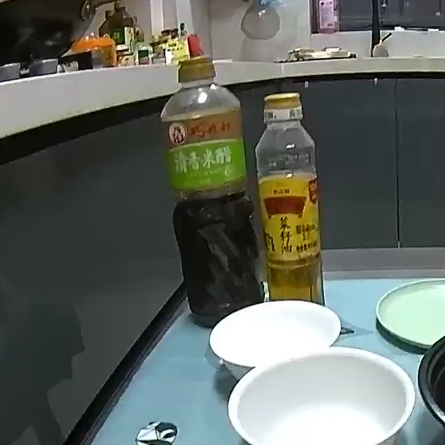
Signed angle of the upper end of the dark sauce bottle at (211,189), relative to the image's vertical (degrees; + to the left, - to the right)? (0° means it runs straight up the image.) 6
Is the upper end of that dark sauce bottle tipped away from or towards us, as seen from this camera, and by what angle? Towards us by 12 deg.
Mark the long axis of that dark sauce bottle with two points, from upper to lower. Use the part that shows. (199,55) and (229,324)
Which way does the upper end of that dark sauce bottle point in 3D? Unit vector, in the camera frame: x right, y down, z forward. (-0.13, -0.96, -0.26)
